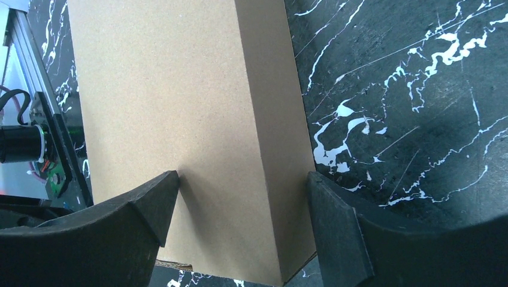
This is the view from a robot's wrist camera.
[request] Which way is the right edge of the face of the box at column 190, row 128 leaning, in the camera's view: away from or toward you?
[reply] toward
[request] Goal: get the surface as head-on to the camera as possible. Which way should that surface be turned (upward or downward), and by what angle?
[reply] turn it up by 2°
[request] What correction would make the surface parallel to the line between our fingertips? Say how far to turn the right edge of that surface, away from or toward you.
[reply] turn it away from me by 34°
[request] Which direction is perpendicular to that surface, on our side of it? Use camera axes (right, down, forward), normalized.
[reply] x=-0.55, y=0.06, z=-0.83
